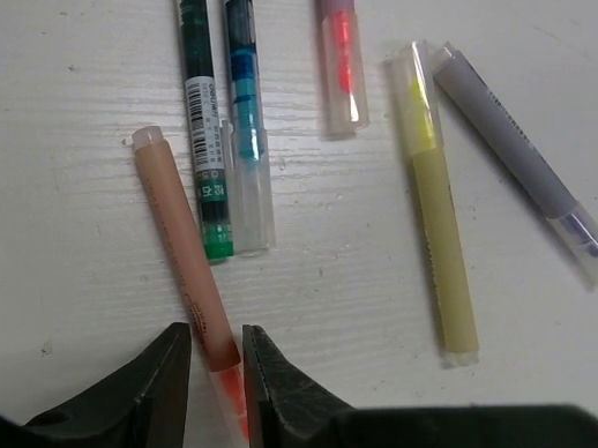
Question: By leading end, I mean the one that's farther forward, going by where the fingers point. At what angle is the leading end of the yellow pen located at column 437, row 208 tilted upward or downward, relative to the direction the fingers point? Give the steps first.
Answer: Ends: upper column 407, row 44; lower column 464, row 365
Axis, lower to upper (right, down, forward): x=-0.19, y=-0.98, z=0.06
Fingers: x=-0.10, y=-0.69, z=0.72
Result: Up by 41°

